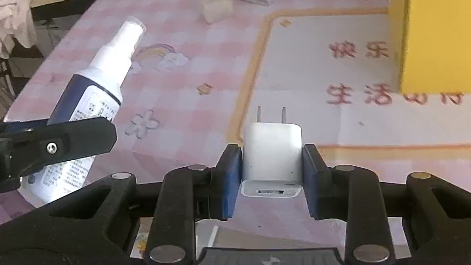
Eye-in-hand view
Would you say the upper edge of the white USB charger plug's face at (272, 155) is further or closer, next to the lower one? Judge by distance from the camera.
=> Further.
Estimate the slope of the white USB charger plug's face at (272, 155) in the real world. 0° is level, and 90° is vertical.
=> 17 deg.
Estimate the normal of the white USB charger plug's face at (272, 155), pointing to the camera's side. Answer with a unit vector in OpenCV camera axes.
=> x=0.02, y=-0.54, z=-0.84
